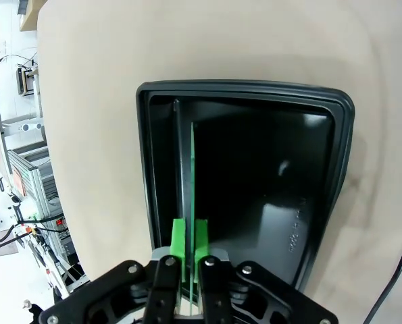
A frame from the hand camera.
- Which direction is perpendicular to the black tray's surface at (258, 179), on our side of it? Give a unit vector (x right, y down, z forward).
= x=-0.59, y=0.28, z=-0.76
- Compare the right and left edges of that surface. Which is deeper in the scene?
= the left edge
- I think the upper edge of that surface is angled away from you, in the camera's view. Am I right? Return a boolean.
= false
